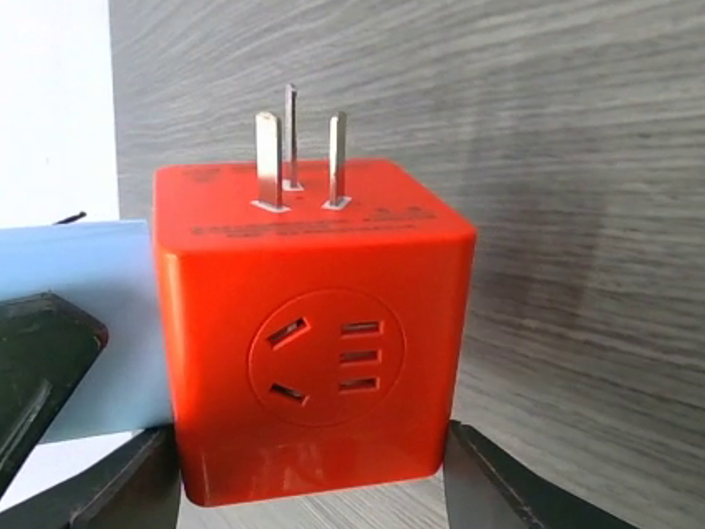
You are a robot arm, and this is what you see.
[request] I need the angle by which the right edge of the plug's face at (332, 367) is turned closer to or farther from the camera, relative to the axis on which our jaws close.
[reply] 12° farther from the camera.
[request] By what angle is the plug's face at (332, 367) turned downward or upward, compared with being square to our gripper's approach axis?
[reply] 20° upward.
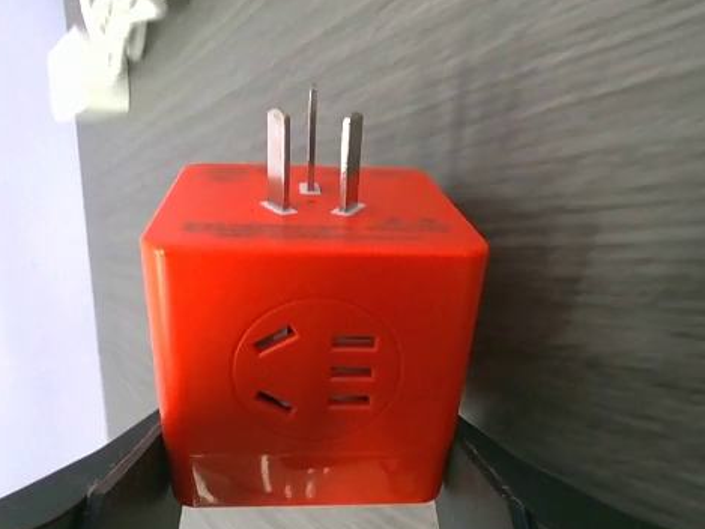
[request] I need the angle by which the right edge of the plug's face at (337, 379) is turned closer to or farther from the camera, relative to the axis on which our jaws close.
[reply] 4° farther from the camera.
